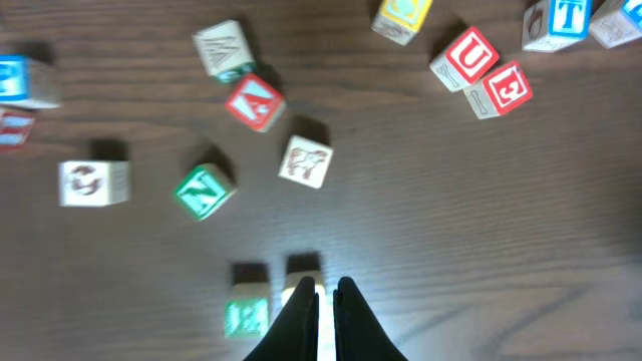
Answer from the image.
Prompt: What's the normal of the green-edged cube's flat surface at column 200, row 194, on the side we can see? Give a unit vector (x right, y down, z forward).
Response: x=0.07, y=0.11, z=-0.99

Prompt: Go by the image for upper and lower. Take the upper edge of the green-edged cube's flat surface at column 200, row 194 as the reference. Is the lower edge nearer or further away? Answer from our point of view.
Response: Further away

